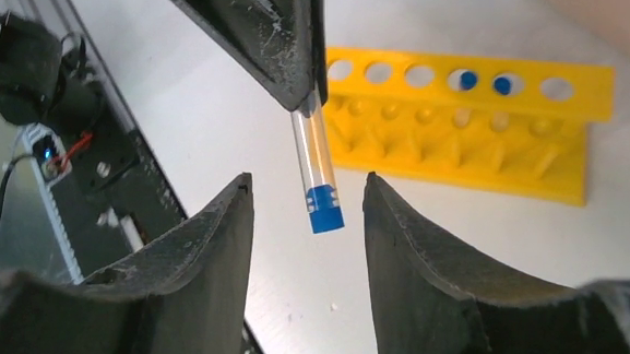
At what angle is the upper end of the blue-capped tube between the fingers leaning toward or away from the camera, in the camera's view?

6° away from the camera

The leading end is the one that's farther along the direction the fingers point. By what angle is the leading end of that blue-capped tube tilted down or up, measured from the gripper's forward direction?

29° up

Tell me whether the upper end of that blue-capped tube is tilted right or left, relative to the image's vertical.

left

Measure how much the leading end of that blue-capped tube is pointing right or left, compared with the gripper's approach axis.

12° left

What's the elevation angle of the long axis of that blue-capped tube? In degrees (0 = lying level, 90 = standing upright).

15°

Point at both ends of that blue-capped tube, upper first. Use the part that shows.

(302, 92) and (328, 231)

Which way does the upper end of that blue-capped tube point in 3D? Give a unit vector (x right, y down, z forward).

[-0.18, -0.98, 0.08]

